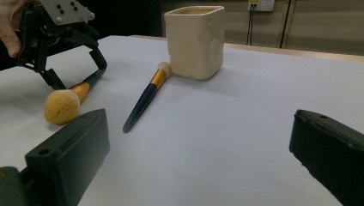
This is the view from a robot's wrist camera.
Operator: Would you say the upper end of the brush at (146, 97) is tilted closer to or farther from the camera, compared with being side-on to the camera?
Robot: farther
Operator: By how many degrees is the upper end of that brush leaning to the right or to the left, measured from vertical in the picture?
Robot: 33° right
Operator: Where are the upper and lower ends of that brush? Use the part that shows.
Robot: (168, 63) and (123, 132)
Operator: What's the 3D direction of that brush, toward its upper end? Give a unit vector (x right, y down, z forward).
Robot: [0.26, -0.63, 0.74]
